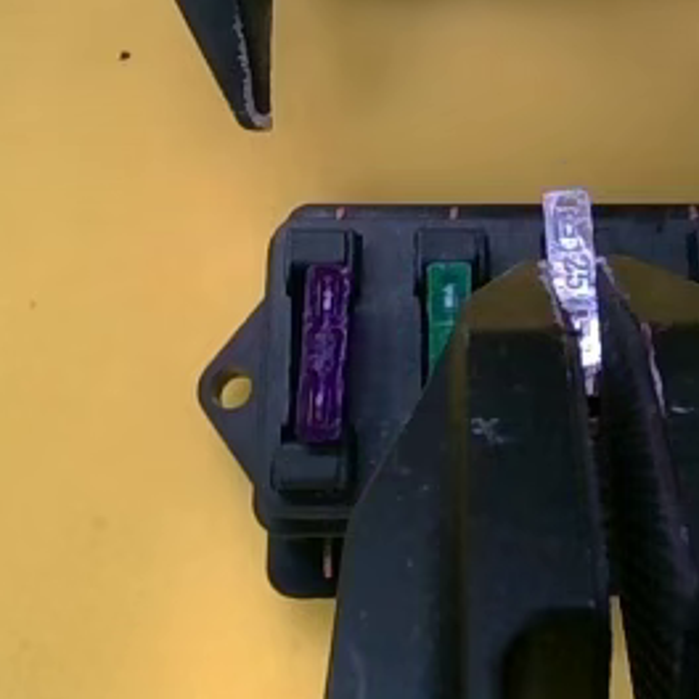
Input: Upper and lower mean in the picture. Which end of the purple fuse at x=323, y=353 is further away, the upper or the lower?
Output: Upper.
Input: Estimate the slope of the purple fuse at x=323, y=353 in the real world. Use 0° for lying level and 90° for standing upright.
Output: 4 degrees.
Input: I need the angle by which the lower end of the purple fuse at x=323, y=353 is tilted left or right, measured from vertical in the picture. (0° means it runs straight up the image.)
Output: 5 degrees left.
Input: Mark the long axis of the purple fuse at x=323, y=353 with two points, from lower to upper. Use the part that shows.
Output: x=316, y=443 and x=331, y=265
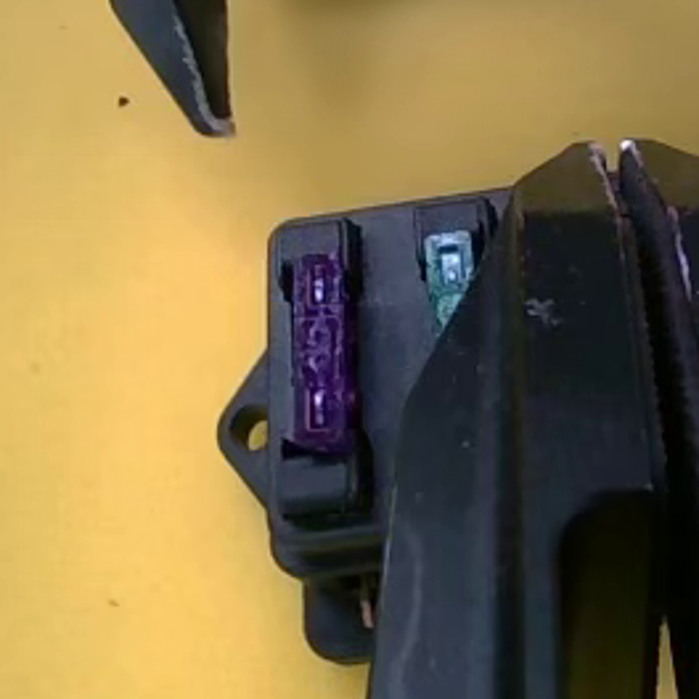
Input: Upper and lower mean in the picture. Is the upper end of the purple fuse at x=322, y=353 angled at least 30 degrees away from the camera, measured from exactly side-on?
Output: No.
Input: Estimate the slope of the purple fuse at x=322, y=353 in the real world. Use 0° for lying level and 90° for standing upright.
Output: 2 degrees.
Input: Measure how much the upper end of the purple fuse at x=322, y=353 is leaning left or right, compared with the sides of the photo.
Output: 3 degrees left.
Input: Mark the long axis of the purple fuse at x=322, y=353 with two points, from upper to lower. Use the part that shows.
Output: x=317, y=254 and x=327, y=455
